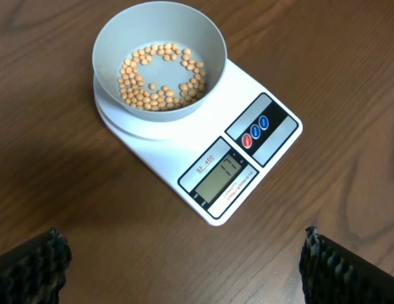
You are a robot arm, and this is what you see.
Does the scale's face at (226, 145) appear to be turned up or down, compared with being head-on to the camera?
Up.

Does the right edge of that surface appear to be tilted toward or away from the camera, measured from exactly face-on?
Away.

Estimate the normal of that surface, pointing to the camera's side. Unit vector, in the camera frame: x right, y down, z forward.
x=0.15, y=-0.25, z=-0.96

